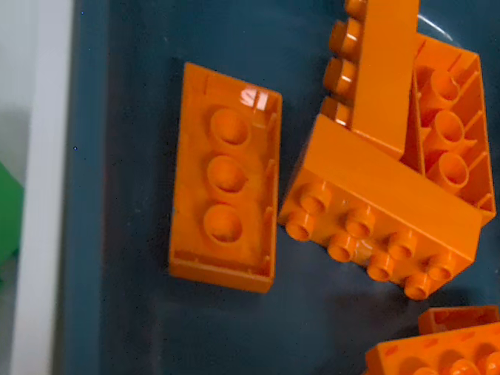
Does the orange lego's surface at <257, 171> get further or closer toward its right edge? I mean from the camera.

Further

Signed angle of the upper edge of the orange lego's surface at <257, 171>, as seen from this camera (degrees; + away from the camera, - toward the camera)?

32

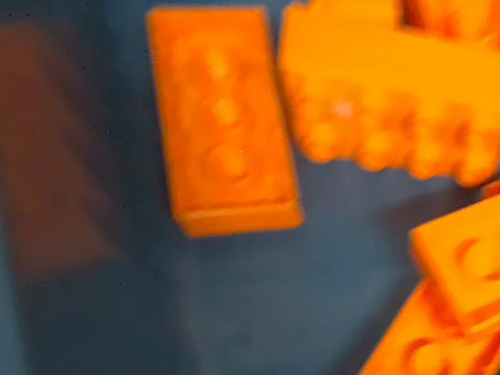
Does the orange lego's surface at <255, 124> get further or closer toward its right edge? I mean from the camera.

Closer

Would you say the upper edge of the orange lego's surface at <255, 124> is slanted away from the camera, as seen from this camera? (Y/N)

Y

